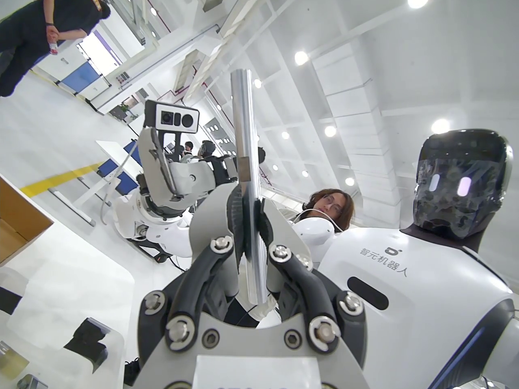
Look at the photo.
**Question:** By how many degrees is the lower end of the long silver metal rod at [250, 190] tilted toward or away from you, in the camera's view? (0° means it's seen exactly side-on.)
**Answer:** Away by 8°.

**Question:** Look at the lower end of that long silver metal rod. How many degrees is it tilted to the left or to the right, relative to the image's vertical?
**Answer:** Right by 4°.

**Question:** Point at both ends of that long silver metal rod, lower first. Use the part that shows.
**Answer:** [258, 304] and [241, 69]

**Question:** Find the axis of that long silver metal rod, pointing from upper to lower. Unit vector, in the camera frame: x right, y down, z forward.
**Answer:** [0.07, 0.99, 0.13]

